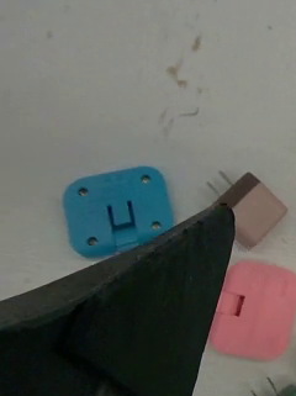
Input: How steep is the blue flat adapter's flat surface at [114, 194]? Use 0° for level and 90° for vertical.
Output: 1 deg
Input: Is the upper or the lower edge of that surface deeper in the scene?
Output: Upper
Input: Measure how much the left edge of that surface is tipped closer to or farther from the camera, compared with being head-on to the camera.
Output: 6 deg farther
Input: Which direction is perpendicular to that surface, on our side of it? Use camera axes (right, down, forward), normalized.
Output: (-0.05, -0.22, -0.97)
